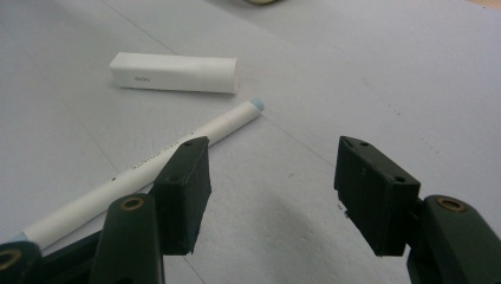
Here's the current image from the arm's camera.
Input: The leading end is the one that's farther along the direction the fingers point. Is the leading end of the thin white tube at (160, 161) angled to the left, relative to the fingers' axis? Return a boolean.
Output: false
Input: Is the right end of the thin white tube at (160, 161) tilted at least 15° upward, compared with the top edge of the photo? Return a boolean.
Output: true
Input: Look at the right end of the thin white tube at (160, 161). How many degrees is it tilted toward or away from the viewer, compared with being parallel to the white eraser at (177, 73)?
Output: 26° away
